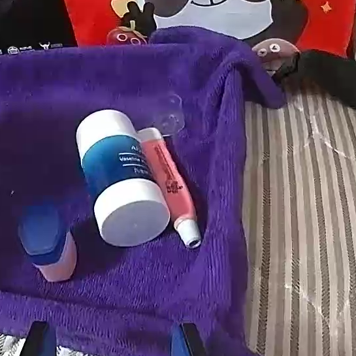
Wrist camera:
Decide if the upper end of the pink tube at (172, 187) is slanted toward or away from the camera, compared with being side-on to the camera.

away

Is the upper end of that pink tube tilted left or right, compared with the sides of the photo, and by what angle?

left by 23°

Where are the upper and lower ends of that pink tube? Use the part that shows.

(146, 127) and (197, 246)

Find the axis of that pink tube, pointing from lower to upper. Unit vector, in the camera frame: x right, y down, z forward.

(-0.31, -0.69, 0.65)

